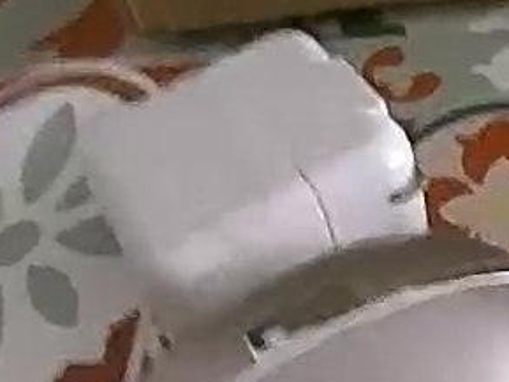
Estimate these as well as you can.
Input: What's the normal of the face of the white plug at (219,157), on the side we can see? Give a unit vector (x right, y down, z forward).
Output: [-0.28, -0.68, -0.67]
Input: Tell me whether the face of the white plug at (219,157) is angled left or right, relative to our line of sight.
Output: left
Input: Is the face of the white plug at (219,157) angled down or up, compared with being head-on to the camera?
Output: up
